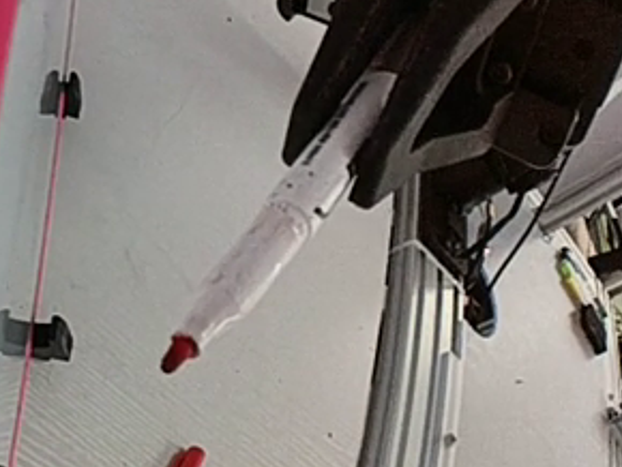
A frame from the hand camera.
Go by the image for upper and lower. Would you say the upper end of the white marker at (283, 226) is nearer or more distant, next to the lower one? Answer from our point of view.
more distant

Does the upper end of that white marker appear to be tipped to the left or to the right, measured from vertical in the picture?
right

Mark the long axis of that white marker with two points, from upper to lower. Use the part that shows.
(389, 71) and (167, 372)

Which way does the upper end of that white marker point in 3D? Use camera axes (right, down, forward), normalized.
[0.47, -0.65, 0.60]

